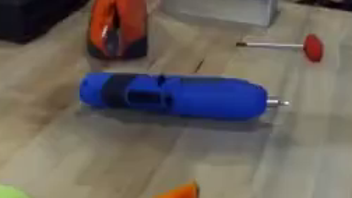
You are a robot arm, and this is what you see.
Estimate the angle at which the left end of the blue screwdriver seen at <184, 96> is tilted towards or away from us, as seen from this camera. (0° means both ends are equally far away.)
Away by 7 degrees.

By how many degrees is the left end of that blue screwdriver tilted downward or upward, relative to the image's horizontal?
Up by 4 degrees.

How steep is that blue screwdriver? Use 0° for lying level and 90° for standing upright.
3 degrees.

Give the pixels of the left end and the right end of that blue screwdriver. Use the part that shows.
<80, 89> and <287, 102>

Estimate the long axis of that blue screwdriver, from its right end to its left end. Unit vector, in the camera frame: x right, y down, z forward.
x=-0.99, y=-0.06, z=0.14

